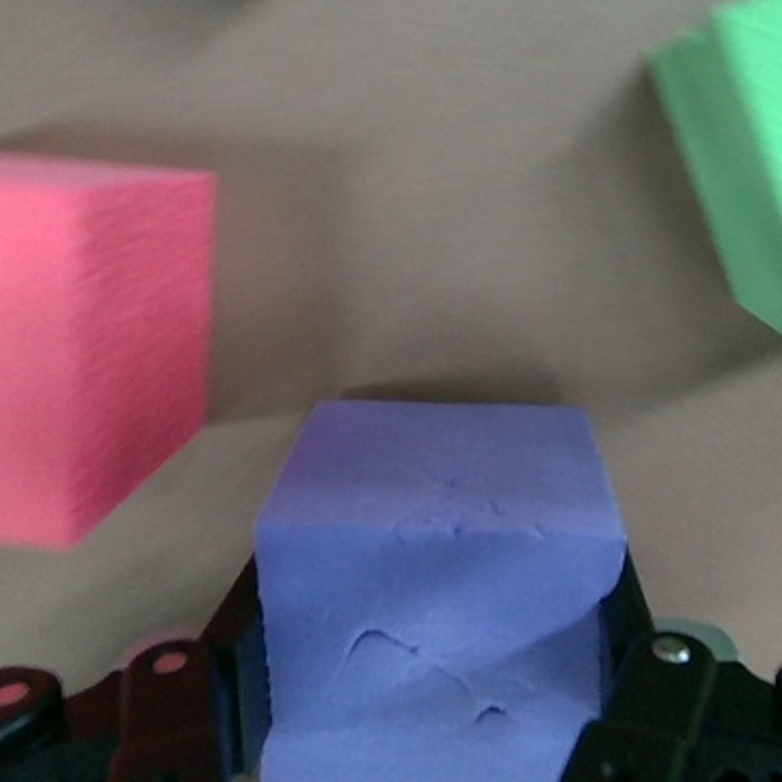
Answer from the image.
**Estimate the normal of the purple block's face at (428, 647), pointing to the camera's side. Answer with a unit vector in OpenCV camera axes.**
[-0.07, 0.33, -0.94]

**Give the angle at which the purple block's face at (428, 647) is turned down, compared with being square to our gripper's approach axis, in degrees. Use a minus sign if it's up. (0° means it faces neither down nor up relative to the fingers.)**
5

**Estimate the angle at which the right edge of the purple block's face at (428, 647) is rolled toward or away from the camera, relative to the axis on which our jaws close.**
2 deg away

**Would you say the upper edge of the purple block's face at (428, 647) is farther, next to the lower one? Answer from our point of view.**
No

